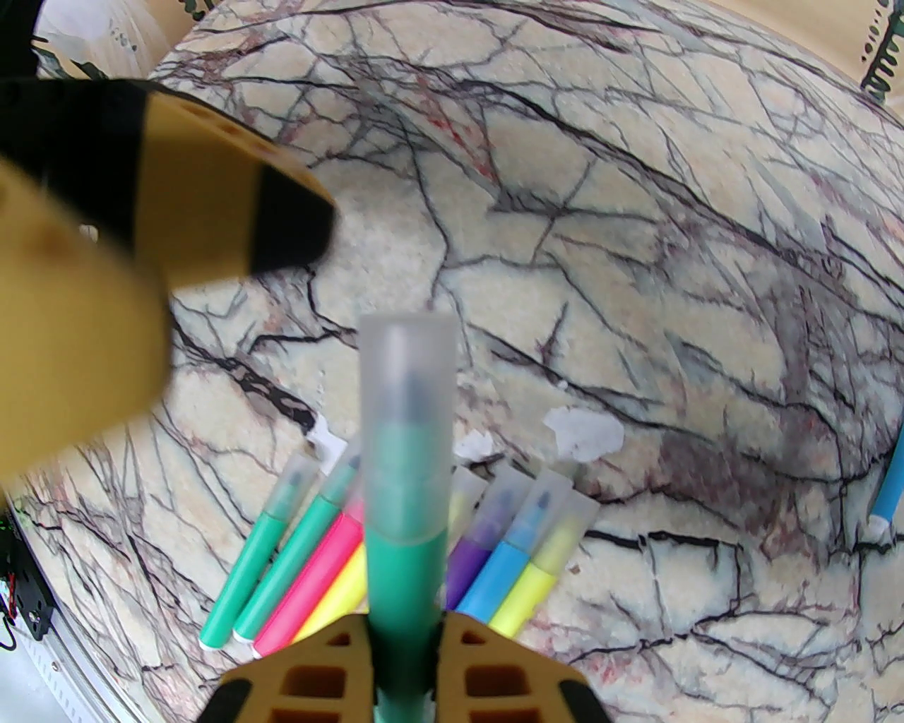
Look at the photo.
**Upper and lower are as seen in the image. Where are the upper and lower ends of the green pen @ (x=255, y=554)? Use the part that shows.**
(x=309, y=456) and (x=205, y=648)

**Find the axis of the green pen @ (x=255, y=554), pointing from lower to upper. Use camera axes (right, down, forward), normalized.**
(0.48, -0.86, 0.16)

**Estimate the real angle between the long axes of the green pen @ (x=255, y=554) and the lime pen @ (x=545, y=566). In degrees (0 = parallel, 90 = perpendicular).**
1 degree.

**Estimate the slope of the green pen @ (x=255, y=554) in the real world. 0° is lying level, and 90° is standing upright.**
2 degrees.

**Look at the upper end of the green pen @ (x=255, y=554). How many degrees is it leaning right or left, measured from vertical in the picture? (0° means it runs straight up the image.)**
29 degrees right.

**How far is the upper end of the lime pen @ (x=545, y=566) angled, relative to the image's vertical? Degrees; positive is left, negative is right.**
-32

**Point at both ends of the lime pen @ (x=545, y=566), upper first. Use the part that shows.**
(x=587, y=496) and (x=500, y=633)

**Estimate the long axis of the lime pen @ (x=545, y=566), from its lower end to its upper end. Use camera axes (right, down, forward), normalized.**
(0.49, -0.86, 0.15)

